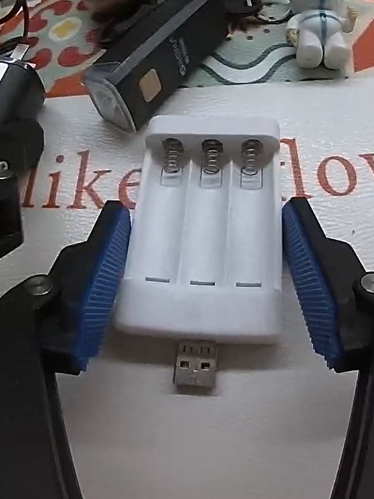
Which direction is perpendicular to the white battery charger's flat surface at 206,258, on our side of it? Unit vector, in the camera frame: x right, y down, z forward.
(-0.08, -0.46, -0.88)
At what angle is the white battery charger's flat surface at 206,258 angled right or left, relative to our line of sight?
2 deg left
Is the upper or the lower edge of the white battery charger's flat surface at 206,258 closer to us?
lower
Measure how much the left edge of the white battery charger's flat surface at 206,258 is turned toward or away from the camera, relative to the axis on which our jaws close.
3 deg away
